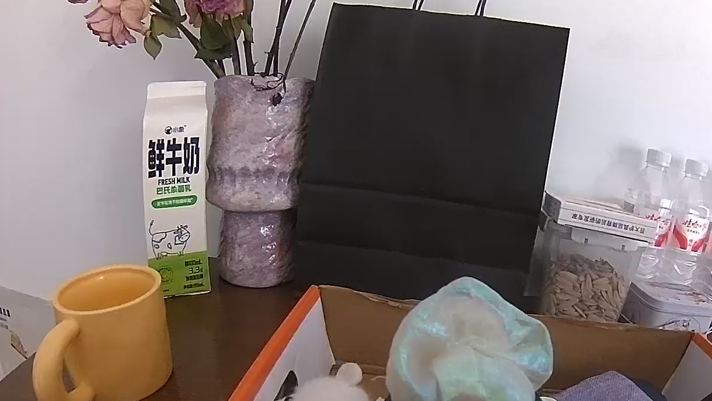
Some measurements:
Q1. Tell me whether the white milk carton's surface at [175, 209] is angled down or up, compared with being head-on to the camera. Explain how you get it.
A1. Normal (right, down, forward): [0.43, 0.18, -0.89]
Result: down

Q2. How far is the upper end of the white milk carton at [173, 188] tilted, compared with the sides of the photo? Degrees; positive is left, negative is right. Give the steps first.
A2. Ends: upper [175, 81]; lower [183, 295]
Result: 2

